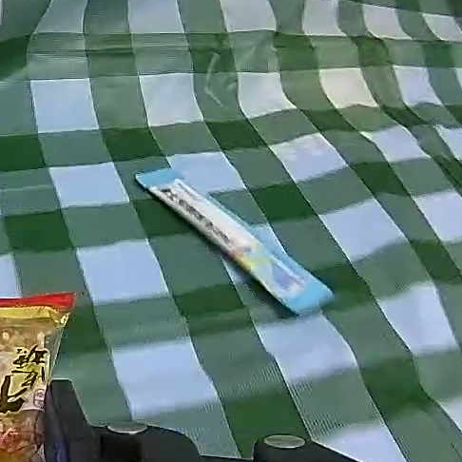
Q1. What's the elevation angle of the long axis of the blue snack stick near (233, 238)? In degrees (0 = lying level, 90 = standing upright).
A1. 1 degree.

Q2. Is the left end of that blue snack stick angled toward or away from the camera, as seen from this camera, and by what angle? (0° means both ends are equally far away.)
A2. Away by 26 degrees.

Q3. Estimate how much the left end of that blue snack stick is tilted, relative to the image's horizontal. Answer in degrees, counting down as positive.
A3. -38

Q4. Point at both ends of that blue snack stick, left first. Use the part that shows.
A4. (141, 168) and (322, 310)

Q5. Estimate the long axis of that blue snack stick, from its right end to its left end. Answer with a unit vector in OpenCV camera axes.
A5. x=-0.72, y=-0.54, z=0.44

